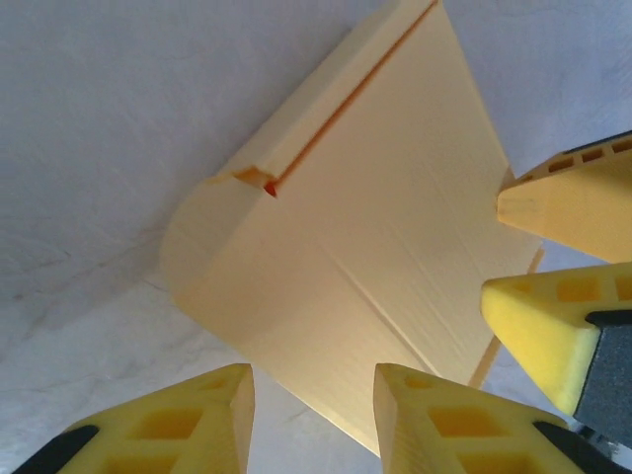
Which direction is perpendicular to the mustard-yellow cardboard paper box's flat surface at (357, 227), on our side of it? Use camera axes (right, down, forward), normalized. (0.59, 0.10, -0.80)
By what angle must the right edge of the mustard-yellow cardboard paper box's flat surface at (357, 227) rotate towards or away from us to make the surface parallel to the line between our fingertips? turn it towards us by 35°
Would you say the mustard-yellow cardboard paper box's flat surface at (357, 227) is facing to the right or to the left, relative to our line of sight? right
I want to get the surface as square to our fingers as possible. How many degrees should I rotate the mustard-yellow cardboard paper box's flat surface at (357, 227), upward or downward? turn it down by 19°
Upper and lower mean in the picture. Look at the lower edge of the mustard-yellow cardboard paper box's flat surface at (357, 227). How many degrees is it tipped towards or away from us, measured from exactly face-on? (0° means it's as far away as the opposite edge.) away by 6°
